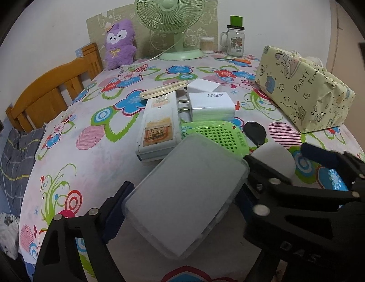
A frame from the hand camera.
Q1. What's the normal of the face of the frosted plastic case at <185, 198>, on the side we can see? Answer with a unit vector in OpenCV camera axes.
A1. (-0.10, -0.57, -0.82)

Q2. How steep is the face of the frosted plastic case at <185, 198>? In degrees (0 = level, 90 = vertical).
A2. 9 degrees

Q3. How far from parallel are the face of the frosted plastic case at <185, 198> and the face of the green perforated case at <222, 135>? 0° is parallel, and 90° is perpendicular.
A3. 8 degrees

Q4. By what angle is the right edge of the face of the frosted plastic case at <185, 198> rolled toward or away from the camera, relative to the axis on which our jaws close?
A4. toward the camera by 6 degrees

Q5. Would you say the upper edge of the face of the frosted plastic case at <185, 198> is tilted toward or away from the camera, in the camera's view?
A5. away from the camera

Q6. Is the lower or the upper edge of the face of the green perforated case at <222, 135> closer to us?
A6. the lower edge

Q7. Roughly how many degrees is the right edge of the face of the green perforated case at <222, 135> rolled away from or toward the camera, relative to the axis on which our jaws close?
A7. toward the camera by 5 degrees

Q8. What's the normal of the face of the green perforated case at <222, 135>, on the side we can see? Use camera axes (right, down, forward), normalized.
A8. (-0.08, -0.68, -0.73)

